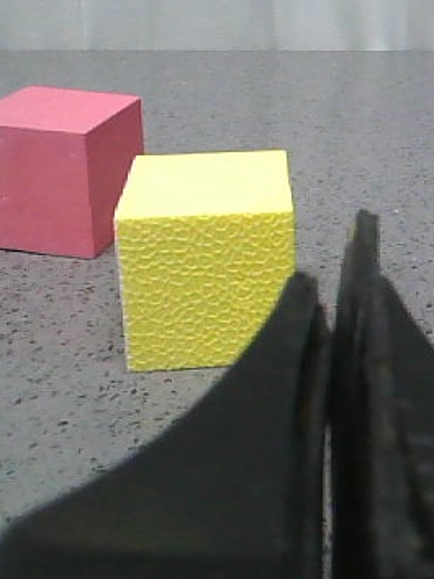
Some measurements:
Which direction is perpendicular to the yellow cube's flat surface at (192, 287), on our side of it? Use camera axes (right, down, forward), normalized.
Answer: x=-0.03, y=0.48, z=-0.88
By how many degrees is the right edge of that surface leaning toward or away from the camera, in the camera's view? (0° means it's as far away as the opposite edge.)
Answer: Toward the camera by 4 degrees
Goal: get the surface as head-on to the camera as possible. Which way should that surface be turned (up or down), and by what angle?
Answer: Turn it up by 29 degrees
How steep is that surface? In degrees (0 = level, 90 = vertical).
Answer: 90 degrees
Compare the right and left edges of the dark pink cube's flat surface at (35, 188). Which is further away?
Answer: The left edge
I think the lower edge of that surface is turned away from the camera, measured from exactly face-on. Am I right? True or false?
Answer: True
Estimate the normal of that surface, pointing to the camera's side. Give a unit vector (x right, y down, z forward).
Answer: x=-0.32, y=0.48, z=-0.82
